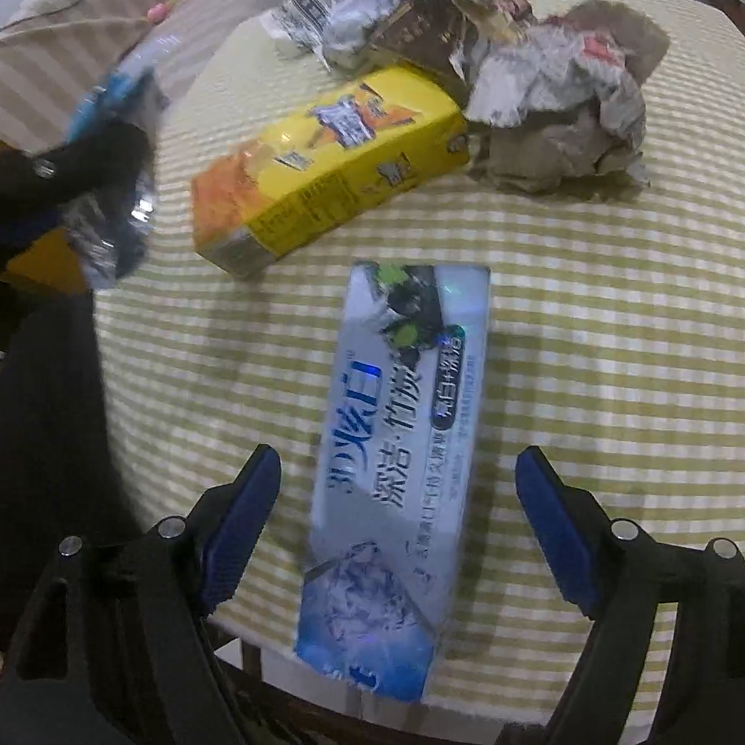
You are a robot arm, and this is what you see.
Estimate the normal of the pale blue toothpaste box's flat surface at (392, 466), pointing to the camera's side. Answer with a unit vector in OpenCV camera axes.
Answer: x=-0.31, y=-0.18, z=-0.93
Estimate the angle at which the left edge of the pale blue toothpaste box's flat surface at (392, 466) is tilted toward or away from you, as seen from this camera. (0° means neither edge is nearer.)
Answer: 15 degrees away from me
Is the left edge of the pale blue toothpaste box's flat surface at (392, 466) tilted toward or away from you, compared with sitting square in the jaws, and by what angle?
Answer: 15 degrees away from me
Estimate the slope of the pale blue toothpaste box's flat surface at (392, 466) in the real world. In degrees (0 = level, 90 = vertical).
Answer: 1 degree
